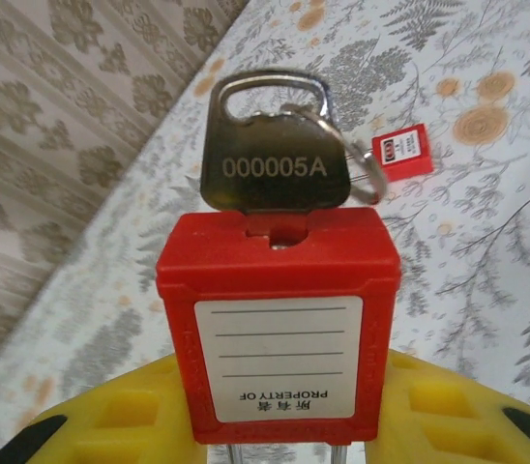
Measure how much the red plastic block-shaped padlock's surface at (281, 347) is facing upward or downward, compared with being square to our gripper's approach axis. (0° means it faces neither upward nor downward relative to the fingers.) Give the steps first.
Normal (right, down, forward): [-0.03, 0.45, -0.89]
Fingers: [0.03, -0.43, 0.90]
Result: 1 deg down
